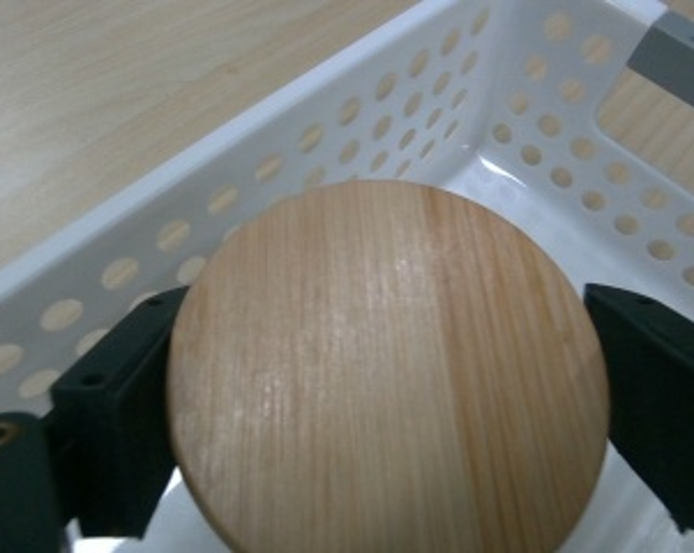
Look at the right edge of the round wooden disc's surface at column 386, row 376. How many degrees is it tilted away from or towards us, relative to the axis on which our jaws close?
away from us by 1 degree
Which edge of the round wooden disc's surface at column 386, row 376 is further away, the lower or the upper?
the upper edge
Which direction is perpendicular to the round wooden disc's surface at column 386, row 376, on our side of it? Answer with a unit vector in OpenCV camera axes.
(0.02, -0.49, -0.87)
